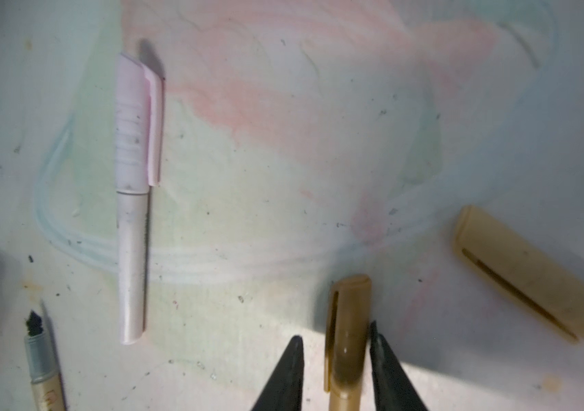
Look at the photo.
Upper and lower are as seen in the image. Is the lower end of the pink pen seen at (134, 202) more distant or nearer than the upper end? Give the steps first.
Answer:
Ends: lower (130, 343); upper (137, 58)
Axis, upper to lower (right, down, forward): x=-0.16, y=0.97, z=0.19
Result: more distant
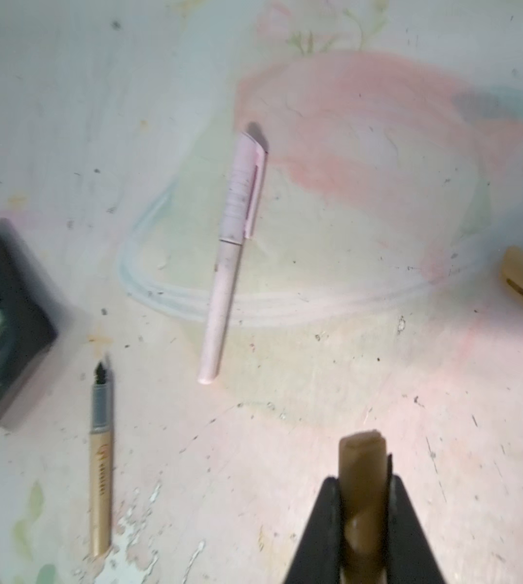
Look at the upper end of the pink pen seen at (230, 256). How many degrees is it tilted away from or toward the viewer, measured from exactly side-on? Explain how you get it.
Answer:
Ends: upper (256, 124); lower (206, 384)
Axis, lower to upper (right, down, forward): x=0.21, y=-0.97, z=-0.13
Result: 3 degrees toward
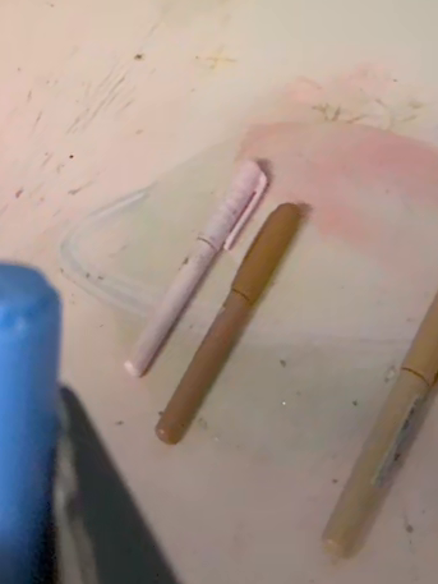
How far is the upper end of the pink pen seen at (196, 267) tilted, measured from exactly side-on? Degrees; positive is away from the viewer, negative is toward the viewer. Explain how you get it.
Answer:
Ends: upper (261, 163); lower (130, 373)
Axis, lower to upper (right, down, forward): x=0.53, y=-0.77, z=0.34
Result: 21
